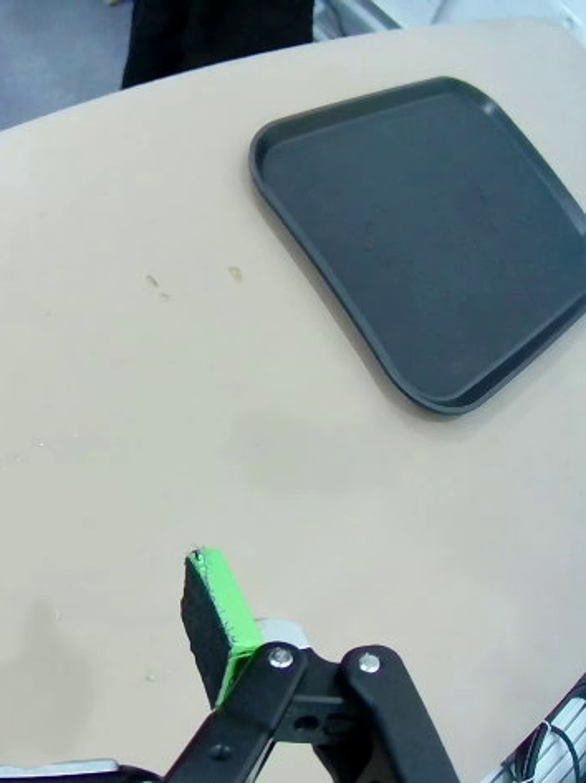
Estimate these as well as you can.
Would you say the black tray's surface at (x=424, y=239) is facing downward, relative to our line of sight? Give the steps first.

Normal (right, down, forward): (0.33, -0.32, -0.89)
Result: Nope.

